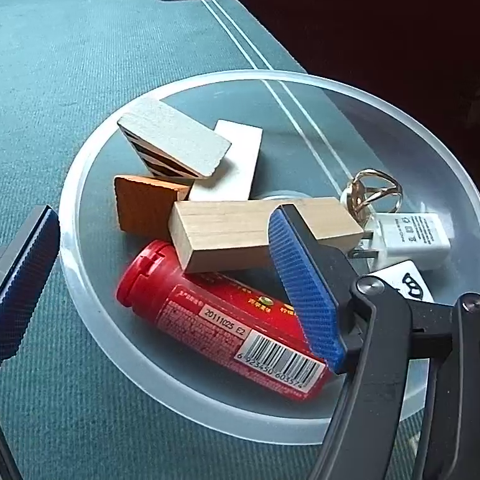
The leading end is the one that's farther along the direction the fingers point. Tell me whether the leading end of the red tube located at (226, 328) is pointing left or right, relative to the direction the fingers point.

Left.

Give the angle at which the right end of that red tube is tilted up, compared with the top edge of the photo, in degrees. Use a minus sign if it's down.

-28

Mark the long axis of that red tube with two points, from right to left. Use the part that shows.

(330, 378) and (125, 268)

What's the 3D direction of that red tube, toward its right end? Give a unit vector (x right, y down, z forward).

[0.88, 0.47, -0.13]

